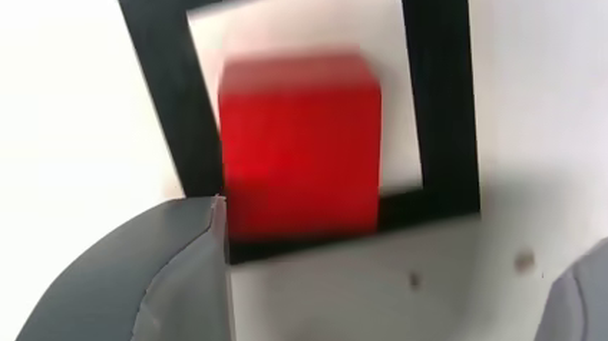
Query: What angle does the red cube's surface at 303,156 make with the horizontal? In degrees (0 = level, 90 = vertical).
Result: 9 degrees
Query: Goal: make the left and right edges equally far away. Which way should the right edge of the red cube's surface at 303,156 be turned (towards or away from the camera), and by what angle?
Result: turn it 5 degrees towards the camera
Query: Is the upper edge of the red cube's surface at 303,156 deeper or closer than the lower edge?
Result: closer
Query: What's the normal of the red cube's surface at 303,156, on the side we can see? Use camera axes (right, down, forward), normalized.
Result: (0.08, 0.23, -0.97)
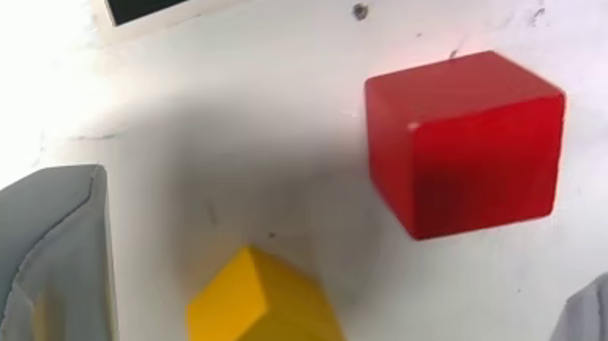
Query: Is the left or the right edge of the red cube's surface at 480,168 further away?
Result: the right edge
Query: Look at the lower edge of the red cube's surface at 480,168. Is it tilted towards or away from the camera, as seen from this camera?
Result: away from the camera
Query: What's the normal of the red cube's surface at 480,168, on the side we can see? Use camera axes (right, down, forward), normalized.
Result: (0.23, 0.43, -0.87)
